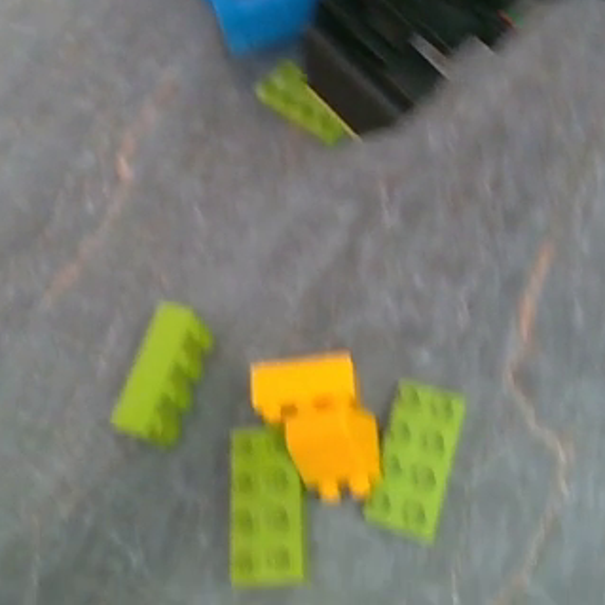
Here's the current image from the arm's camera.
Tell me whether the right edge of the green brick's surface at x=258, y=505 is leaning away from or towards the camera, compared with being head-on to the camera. Towards the camera.
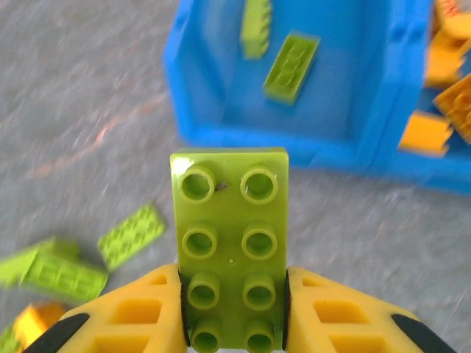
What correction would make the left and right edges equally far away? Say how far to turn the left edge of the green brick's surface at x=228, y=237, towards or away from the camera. Turn it towards the camera by 6°.
